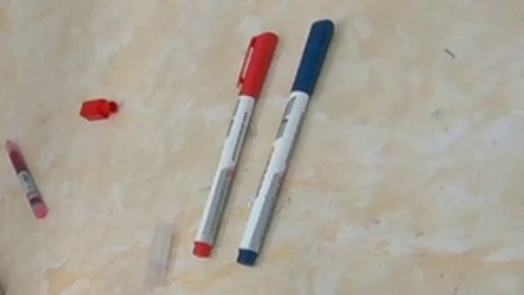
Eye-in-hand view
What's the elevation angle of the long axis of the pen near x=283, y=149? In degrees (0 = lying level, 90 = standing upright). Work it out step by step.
Ends: lower x=244, y=264; upper x=326, y=20
Axis, upper to lower (right, down, forward): [-0.26, 0.90, -0.34]
Up: [-0.56, -0.42, -0.71]
Result: 0 degrees.
